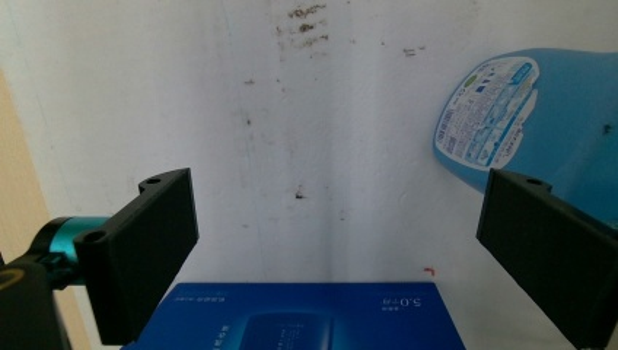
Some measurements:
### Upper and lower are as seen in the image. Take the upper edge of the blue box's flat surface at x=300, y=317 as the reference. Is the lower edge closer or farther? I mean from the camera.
closer

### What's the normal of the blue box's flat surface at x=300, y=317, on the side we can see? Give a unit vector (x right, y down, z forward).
[-0.06, -0.97, -0.25]

